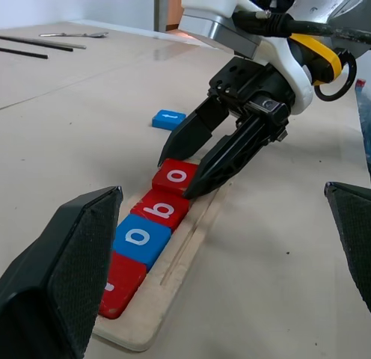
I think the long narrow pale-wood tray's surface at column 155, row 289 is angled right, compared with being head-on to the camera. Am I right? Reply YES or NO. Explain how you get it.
Normal (right, down, forward): (0.22, -0.76, -0.61)
Result: YES
